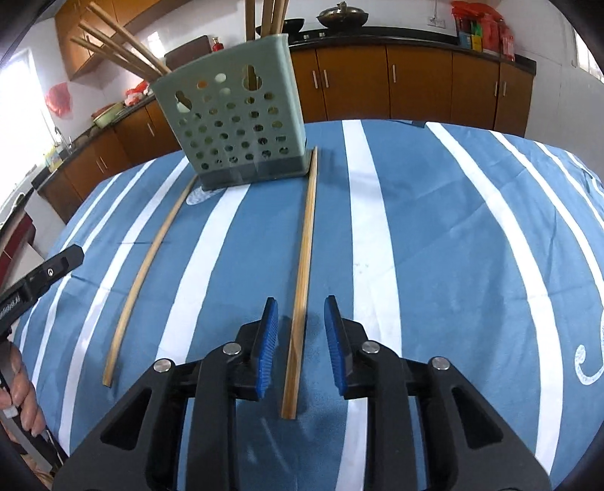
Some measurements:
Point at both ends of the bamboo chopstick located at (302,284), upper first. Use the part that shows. (315,147) and (288,419)
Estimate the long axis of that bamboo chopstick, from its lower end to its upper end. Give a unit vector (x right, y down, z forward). [0.09, -0.78, 0.62]
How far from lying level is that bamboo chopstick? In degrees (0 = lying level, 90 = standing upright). 1 degree
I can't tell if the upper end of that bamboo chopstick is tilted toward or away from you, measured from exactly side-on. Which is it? away
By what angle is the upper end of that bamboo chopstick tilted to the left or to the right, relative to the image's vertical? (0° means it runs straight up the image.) right by 6 degrees
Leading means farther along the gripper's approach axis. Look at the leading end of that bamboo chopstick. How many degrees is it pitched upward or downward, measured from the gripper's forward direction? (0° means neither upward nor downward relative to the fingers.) up by 37 degrees
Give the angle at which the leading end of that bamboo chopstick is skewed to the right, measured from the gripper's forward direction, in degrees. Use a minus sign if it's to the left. 6
